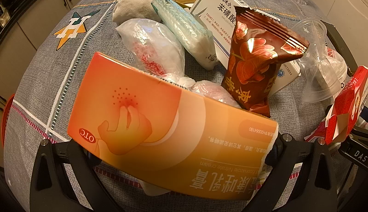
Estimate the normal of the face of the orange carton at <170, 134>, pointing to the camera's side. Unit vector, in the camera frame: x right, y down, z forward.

(0.05, -0.05, -1.00)

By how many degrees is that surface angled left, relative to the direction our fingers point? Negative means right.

-2

